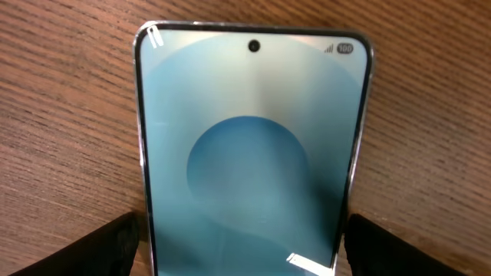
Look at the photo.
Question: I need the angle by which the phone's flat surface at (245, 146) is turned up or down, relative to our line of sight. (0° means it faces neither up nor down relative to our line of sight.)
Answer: Down by 19°

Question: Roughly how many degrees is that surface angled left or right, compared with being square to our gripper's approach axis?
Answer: 0°

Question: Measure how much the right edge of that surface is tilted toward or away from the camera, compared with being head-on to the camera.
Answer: 0°

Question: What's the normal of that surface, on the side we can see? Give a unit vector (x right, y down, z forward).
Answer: x=0.00, y=0.29, z=-0.96

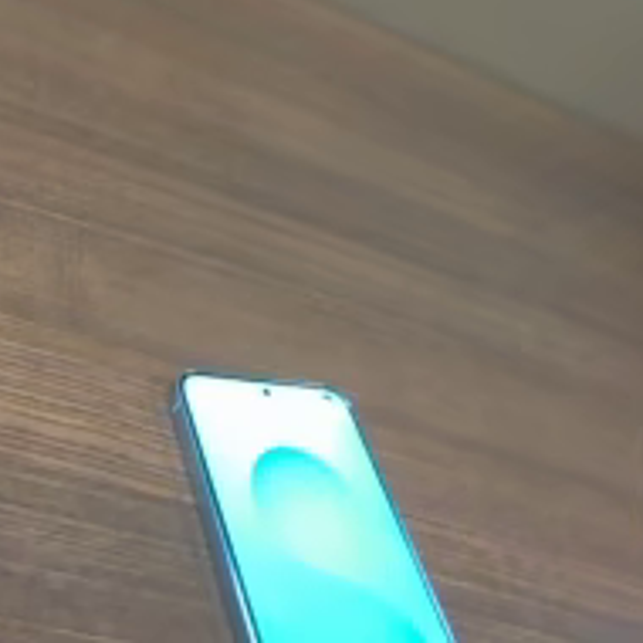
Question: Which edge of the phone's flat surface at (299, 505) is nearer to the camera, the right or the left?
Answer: Left

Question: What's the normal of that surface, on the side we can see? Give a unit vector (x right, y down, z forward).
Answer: x=0.51, y=-0.63, z=-0.58

